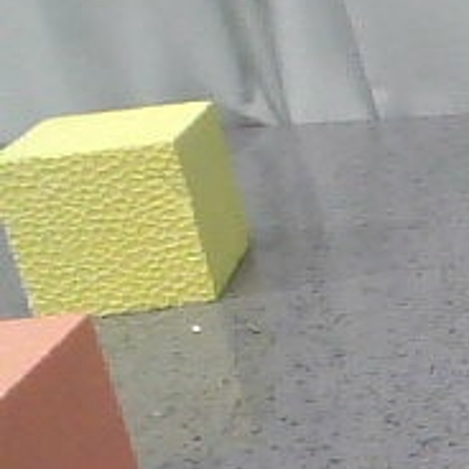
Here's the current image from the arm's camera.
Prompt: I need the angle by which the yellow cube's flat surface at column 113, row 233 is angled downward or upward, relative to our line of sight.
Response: Downward by 20 degrees.

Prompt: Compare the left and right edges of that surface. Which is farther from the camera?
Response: The left edge.

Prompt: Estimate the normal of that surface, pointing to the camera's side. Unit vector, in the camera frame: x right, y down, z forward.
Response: (-0.15, 0.34, -0.93)

